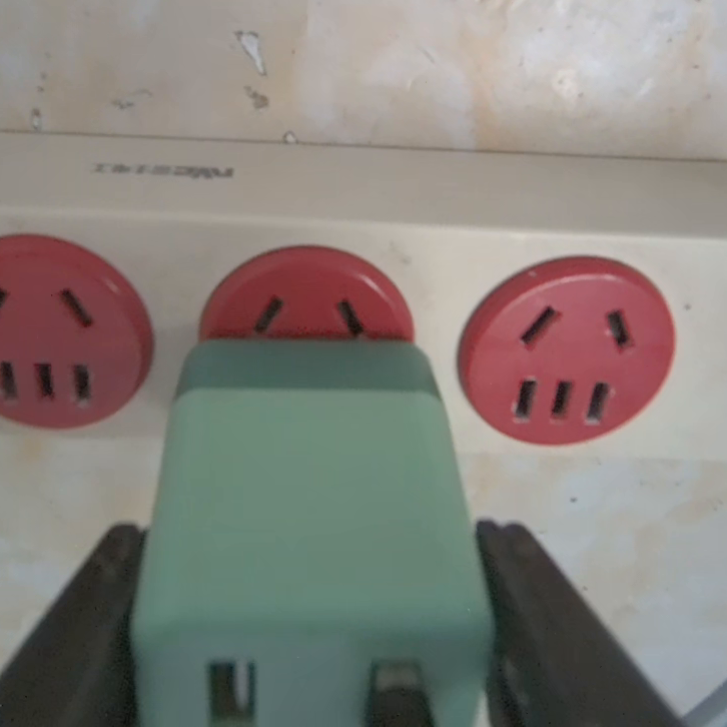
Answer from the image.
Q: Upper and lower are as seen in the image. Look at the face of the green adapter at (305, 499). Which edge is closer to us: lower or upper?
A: lower
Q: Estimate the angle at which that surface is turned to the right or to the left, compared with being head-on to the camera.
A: 3 deg right
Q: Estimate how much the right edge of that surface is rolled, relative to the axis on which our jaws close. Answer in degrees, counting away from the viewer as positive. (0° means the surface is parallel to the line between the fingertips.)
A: 2
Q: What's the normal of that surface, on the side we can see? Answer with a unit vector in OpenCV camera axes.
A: x=0.08, y=-0.74, z=-0.67
